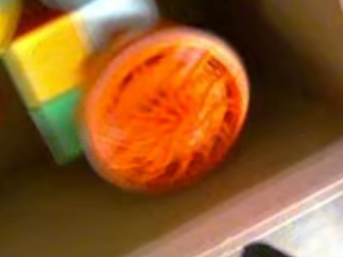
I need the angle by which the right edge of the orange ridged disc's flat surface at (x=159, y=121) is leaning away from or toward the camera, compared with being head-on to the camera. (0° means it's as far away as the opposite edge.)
Away from the camera by 17°
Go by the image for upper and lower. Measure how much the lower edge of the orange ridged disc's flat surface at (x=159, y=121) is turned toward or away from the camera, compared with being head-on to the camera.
Away from the camera by 9°
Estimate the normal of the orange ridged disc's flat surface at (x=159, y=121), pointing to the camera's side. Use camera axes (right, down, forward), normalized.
(0.32, 0.17, -0.93)
